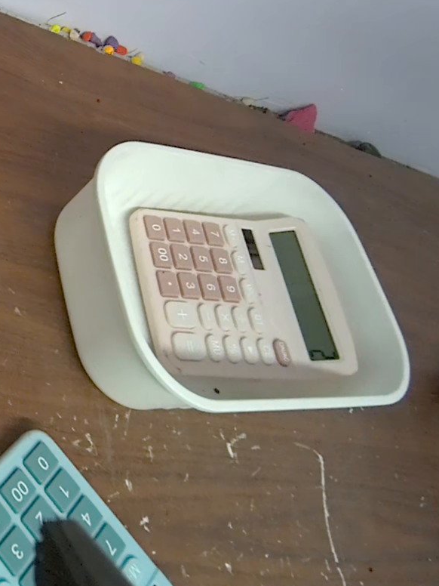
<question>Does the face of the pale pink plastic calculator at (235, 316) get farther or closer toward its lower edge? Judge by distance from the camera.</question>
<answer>closer</answer>
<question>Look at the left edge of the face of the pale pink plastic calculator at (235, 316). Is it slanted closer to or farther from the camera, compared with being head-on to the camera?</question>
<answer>closer</answer>
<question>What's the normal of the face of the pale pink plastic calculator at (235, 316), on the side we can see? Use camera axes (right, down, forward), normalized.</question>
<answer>[0.67, -0.32, -0.67]</answer>
